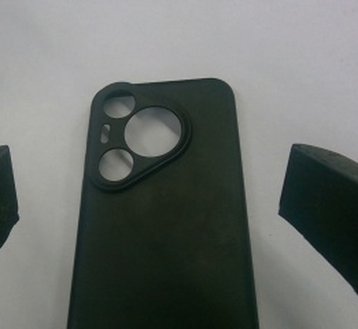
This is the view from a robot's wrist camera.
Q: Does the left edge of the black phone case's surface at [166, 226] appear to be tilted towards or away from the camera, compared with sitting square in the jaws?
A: Away.
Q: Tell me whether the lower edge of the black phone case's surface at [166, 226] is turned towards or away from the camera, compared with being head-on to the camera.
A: Towards.
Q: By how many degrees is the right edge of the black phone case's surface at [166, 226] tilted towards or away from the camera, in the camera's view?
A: Towards by 4 degrees.
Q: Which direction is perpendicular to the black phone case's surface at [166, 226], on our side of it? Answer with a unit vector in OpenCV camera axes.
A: (-0.03, -0.39, -0.92)
